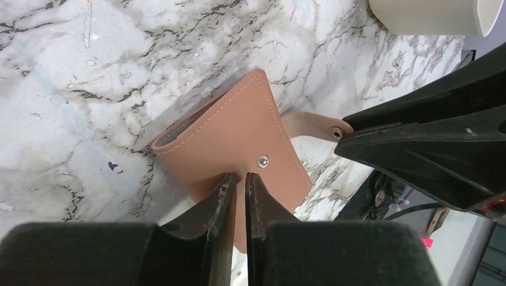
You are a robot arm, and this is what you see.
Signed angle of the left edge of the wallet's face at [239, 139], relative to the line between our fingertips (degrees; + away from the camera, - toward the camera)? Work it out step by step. Normal (right, down, forward): (0.61, 0.29, -0.74)
Line between the fingertips: (1.00, 0.00, 0.00)
Result: -37
